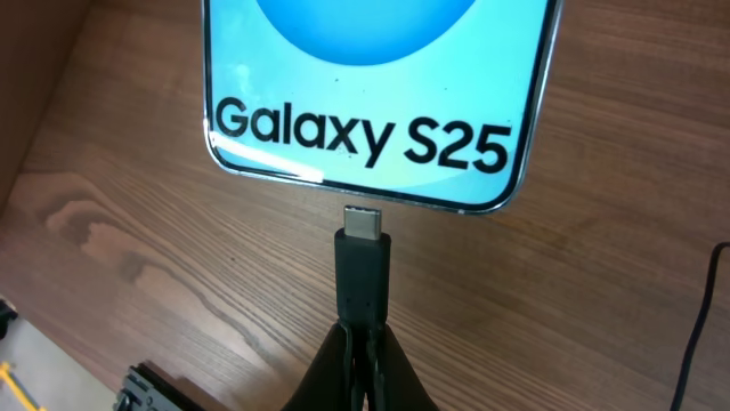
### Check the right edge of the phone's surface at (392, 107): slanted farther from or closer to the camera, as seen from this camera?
Closer.

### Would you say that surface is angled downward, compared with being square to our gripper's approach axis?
No.

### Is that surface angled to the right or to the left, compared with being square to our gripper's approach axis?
Left.

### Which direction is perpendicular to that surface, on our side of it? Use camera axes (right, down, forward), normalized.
[-0.30, 0.23, -0.93]

